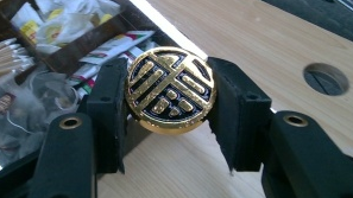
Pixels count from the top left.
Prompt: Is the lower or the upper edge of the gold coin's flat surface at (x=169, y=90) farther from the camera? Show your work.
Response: Normal (right, down, forward): x=0.03, y=-0.40, z=-0.92
Result: The upper edge.

